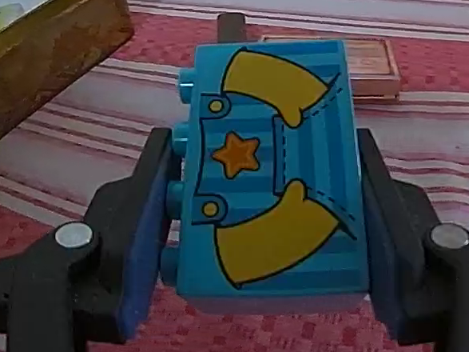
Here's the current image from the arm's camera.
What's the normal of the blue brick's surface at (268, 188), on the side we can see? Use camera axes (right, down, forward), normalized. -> x=-0.13, y=-0.39, z=-0.91
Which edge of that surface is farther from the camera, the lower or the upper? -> upper
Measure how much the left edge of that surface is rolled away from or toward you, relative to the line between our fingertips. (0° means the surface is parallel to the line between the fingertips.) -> away by 6 deg
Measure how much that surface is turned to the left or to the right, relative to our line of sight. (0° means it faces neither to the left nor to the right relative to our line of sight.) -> left by 5 deg
